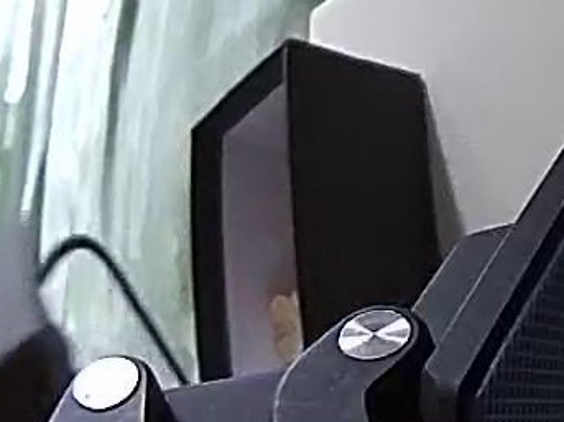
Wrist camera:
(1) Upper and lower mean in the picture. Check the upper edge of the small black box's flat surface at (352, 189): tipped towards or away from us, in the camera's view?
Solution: away
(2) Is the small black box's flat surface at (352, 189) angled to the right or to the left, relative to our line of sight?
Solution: right
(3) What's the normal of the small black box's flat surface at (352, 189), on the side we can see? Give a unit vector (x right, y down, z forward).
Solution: [0.44, -0.28, -0.85]
